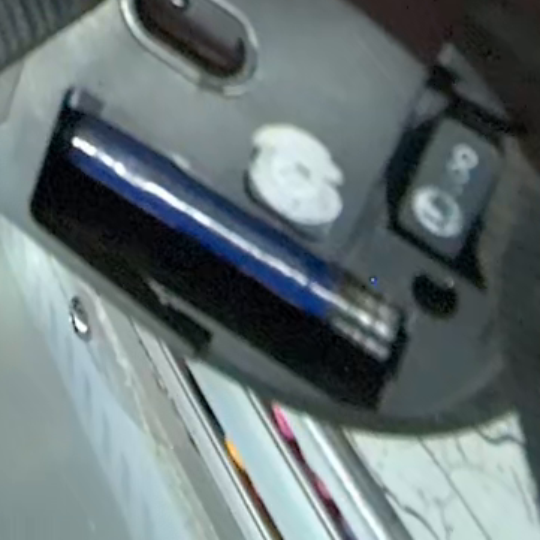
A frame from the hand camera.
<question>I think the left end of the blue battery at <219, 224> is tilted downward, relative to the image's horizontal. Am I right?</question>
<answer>No</answer>
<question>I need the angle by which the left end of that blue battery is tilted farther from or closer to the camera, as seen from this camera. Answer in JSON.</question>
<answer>{"direction": "closer", "degrees": 2}</answer>
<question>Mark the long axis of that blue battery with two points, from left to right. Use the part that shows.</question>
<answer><63, 123> and <397, 340></answer>
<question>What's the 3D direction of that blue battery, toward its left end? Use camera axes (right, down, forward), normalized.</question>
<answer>x=-0.89, y=-0.45, z=-0.08</answer>
